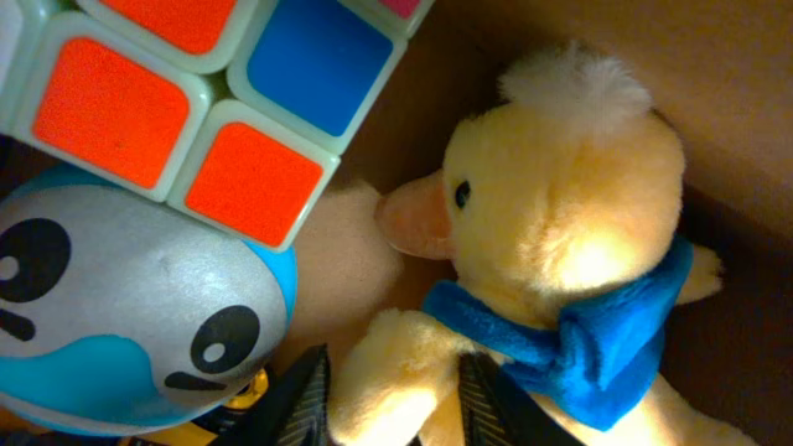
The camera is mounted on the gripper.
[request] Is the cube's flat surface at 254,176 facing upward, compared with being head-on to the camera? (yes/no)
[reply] No.
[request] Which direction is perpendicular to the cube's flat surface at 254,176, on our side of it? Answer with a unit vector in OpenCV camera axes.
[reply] x=0.18, y=0.39, z=-0.90
